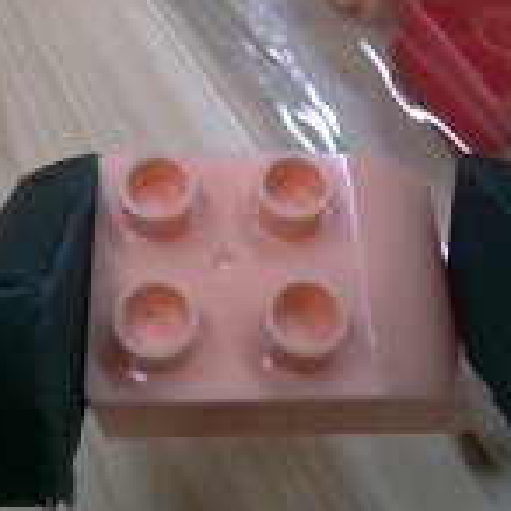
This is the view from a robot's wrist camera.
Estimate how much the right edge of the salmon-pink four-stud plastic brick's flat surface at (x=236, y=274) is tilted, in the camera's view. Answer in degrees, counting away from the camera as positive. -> 2
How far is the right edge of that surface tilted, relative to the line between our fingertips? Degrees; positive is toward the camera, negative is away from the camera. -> 0
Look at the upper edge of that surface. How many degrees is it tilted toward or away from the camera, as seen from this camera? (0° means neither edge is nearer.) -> Away by 26 degrees
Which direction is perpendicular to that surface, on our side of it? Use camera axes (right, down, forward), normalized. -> [0.05, -0.46, -0.89]
